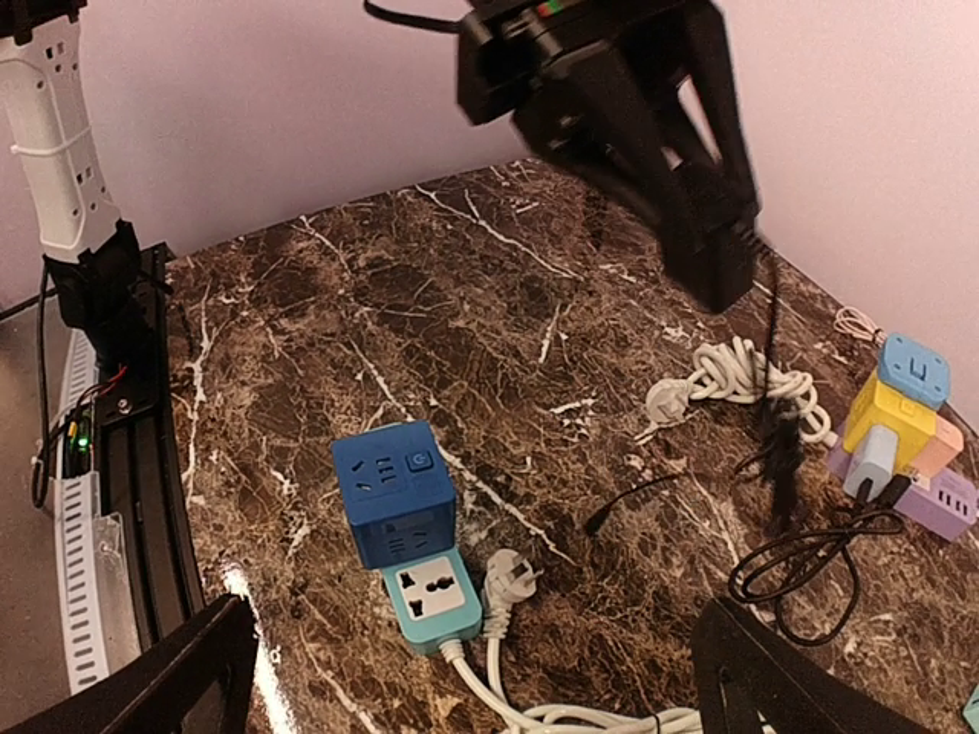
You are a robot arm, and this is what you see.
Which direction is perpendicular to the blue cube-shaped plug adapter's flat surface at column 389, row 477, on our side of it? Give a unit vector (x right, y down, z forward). [0.10, -0.70, -0.70]
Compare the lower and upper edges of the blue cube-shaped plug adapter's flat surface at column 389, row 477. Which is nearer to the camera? Lower
